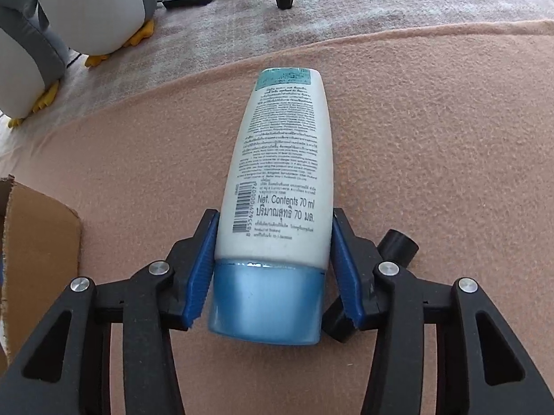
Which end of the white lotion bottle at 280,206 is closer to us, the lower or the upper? lower
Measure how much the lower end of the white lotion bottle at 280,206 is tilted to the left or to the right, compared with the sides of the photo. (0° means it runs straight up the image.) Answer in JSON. {"direction": "left", "degrees": 7}
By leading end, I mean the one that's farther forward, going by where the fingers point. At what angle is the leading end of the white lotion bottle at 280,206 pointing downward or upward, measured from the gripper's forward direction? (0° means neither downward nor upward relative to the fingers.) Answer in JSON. {"direction": "up", "degrees": 46}
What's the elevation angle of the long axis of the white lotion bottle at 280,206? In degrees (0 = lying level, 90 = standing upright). 3 deg
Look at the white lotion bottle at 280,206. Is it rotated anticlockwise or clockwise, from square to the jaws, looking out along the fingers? clockwise
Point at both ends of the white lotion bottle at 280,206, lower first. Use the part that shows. 262,342 and 295,67
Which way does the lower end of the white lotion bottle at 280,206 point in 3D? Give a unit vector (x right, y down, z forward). (-0.12, 0.95, -0.29)
